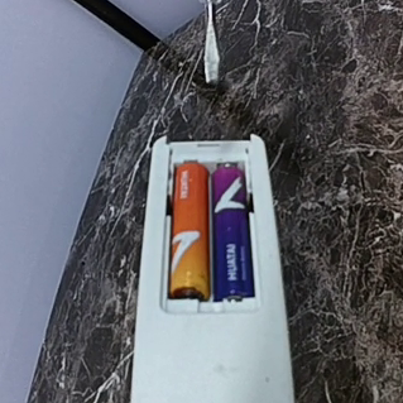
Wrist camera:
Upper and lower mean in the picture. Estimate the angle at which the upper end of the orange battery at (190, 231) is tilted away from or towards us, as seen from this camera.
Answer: 38° away from us
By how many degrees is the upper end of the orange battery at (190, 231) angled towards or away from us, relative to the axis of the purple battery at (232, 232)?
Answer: 0°
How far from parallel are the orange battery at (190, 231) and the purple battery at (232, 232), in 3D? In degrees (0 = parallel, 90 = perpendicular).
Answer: 2°
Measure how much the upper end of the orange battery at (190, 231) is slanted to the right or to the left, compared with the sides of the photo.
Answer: 1° to the left
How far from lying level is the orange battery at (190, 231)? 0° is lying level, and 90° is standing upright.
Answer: 1°
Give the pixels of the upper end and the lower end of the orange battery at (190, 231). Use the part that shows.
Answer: (189, 163) and (191, 300)
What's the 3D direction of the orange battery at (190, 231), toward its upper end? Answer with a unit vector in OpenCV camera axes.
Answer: x=-0.02, y=-0.75, z=0.66
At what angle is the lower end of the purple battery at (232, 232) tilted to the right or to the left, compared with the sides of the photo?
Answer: 2° to the right
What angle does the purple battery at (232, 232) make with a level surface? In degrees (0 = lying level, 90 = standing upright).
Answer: 3°
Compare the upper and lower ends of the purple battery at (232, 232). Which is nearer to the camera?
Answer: the lower end
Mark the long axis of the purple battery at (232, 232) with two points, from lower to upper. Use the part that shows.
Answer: (234, 299) and (229, 165)
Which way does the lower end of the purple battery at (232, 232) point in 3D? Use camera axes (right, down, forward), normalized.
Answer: x=-0.01, y=0.75, z=-0.66
